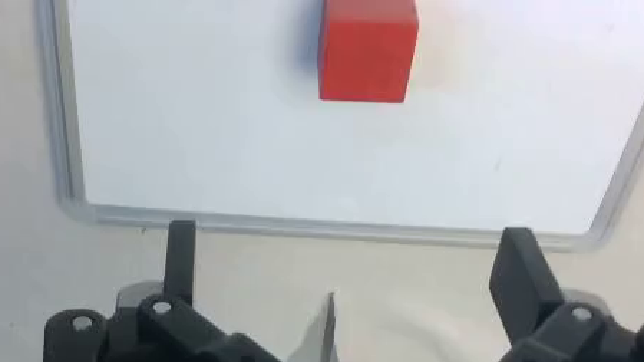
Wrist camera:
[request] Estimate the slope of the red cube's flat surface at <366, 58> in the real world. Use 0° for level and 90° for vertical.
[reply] 6°
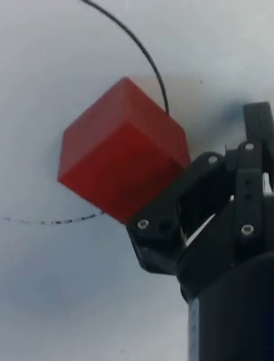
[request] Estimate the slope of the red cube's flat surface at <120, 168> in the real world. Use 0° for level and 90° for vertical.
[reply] 3°
